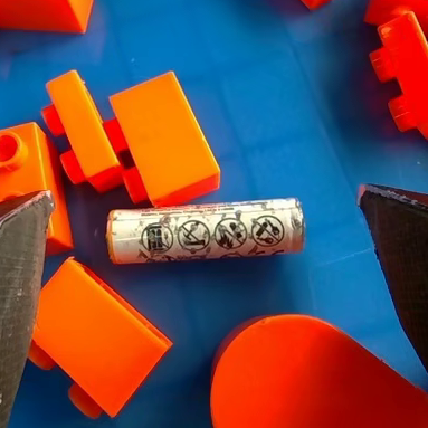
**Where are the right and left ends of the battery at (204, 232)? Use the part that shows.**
(305, 227) and (106, 237)

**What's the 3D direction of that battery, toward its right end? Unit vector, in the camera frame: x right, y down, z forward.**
x=1.00, y=-0.06, z=0.05

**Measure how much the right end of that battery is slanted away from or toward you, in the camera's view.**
Away by 1°

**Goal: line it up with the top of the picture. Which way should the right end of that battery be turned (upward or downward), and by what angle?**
Turn it down by 3°

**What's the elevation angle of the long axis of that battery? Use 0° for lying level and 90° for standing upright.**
1°

